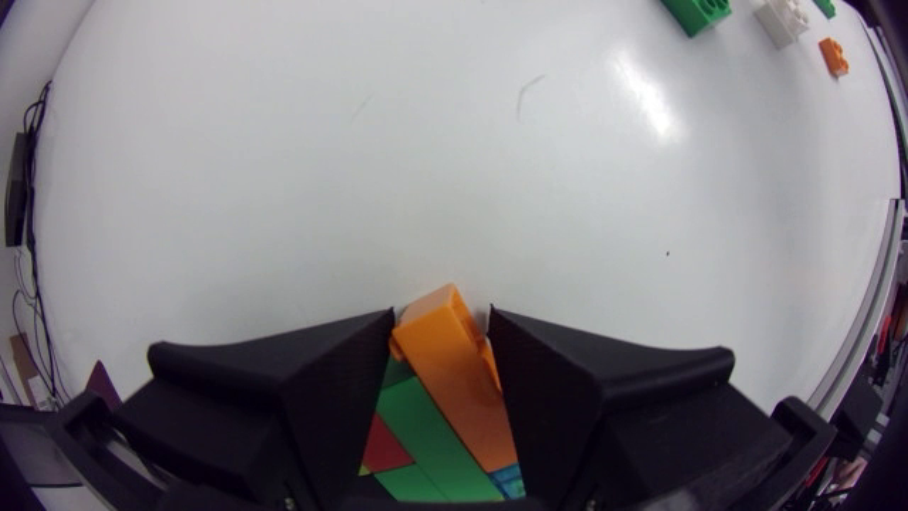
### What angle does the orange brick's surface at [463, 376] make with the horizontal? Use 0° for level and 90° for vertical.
7°

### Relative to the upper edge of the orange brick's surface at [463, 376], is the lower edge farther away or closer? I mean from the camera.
farther away

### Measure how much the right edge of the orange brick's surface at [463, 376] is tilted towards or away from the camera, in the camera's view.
6° away from the camera

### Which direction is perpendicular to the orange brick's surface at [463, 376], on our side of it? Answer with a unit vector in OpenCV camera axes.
[0.06, 0.19, -0.98]

